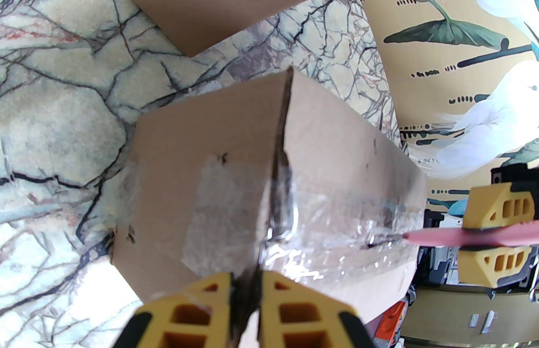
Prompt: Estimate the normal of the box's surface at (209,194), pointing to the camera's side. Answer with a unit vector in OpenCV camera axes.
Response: x=-0.69, y=-0.18, z=-0.71

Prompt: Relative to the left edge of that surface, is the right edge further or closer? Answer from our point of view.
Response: closer

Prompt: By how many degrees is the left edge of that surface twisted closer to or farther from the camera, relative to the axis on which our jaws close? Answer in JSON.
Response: {"direction": "farther", "degrees": 51}

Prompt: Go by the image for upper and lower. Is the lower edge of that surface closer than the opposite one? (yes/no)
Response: yes

